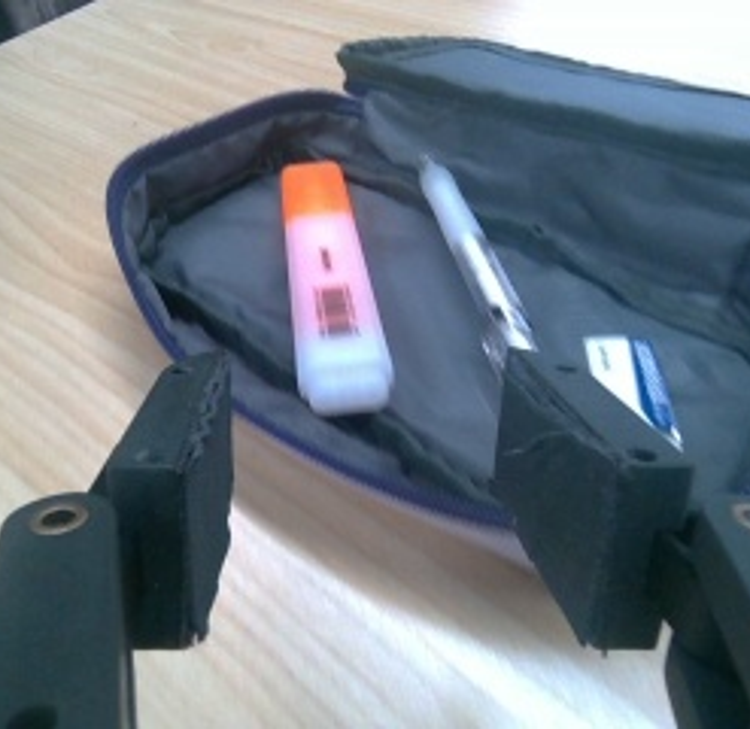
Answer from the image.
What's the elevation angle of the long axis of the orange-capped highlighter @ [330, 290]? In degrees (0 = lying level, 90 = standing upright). 2°
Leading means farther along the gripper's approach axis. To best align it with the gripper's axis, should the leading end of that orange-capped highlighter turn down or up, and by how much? turn it down by 29°
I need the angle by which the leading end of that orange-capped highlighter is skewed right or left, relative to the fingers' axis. left by 6°
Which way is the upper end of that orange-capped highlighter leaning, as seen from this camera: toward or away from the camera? away
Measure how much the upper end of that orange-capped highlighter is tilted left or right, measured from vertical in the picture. left by 10°
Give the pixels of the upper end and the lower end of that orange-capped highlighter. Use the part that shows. [308, 162] and [352, 413]
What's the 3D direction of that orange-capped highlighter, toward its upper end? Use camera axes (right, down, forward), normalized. x=-0.16, y=-0.72, z=0.68
